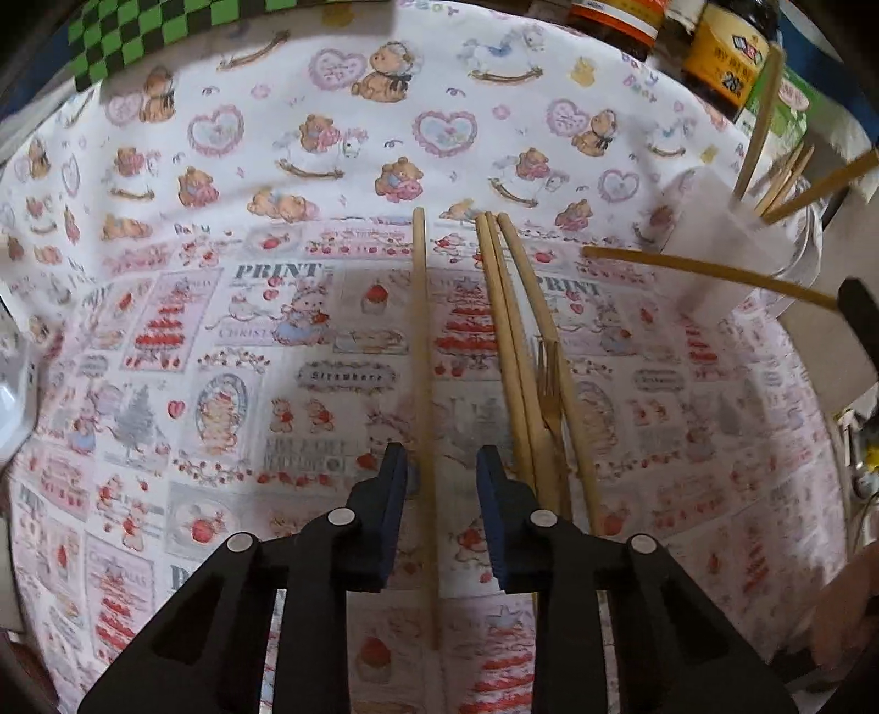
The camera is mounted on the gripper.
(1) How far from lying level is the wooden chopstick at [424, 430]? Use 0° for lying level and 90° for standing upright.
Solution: 1°.
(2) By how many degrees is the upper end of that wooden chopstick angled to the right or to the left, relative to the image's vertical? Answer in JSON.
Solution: {"direction": "left", "degrees": 2}
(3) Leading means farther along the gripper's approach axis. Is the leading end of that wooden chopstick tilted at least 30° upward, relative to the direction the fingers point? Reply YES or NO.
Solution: YES
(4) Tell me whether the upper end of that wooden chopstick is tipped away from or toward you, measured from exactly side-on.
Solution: Away.
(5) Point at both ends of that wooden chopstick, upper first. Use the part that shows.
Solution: [417, 207] and [436, 650]
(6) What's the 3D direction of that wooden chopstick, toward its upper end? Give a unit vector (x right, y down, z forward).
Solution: (-0.06, -0.85, 0.52)
